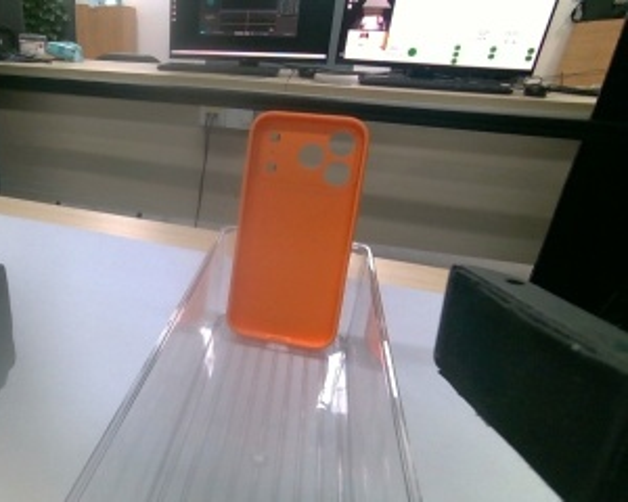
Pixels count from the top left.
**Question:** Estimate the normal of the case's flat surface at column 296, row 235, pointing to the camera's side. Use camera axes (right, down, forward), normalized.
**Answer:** [0.04, 0.09, -0.99]

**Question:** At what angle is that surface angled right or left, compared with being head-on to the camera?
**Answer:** 0°.

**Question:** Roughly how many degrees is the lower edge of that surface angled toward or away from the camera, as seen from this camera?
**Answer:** 3° away.

